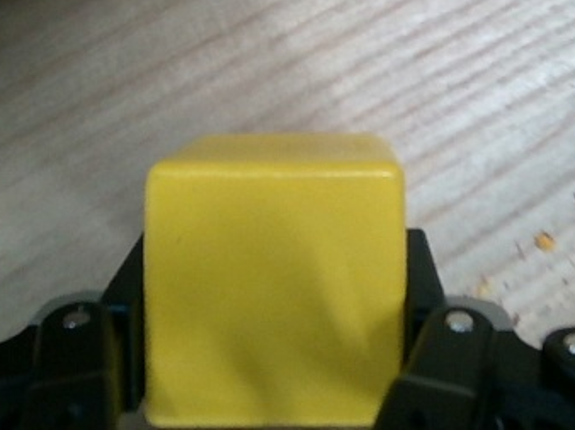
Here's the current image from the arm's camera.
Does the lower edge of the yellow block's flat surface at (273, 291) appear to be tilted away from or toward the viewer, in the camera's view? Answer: away from the viewer
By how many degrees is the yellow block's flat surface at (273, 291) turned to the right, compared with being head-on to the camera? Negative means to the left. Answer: -6
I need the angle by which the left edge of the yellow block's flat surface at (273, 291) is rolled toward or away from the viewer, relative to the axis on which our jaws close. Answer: 1 degree away from the viewer
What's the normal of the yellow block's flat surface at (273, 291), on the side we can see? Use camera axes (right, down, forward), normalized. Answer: (-0.08, 0.24, -0.97)
